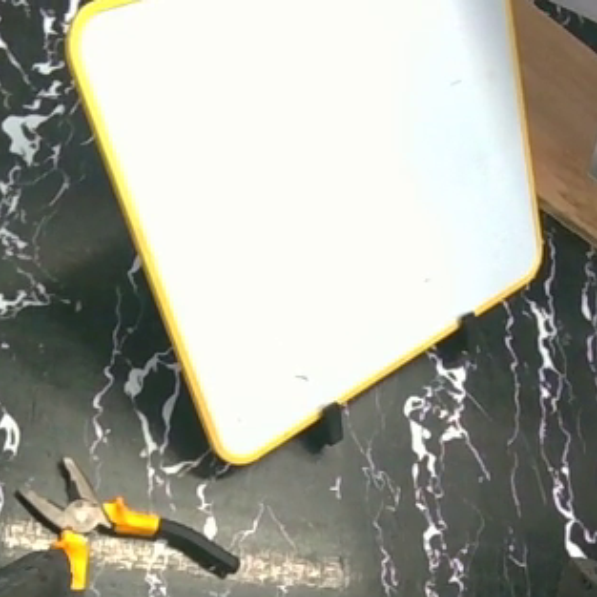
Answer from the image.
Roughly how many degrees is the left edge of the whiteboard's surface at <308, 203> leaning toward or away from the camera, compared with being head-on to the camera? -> Toward by 39 degrees.
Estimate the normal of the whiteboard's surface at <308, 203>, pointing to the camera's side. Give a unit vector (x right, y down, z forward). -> [0.62, 0.11, -0.77]
